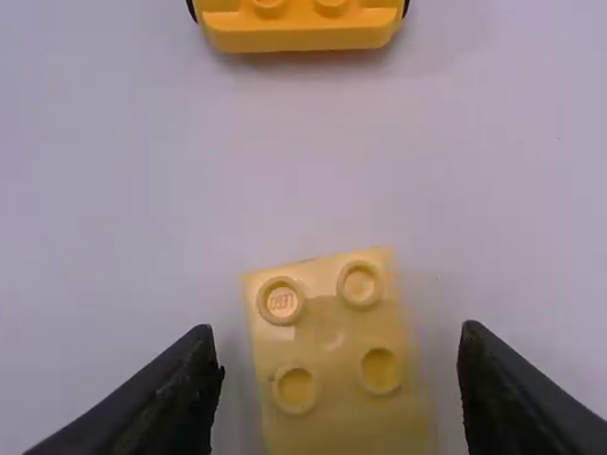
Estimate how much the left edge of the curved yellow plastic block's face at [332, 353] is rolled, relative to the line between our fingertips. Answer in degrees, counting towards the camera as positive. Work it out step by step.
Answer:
Normal (right, down, forward): (0.03, -0.21, -0.98)
Line between the fingertips: (1.00, -0.01, -0.08)
Result: 6
